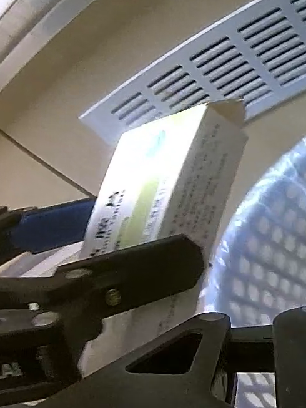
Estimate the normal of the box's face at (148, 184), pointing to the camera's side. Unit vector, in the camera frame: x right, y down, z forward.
[-0.75, -0.45, -0.49]
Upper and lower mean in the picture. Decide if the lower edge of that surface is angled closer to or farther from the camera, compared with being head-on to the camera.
closer
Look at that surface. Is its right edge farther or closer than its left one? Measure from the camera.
closer
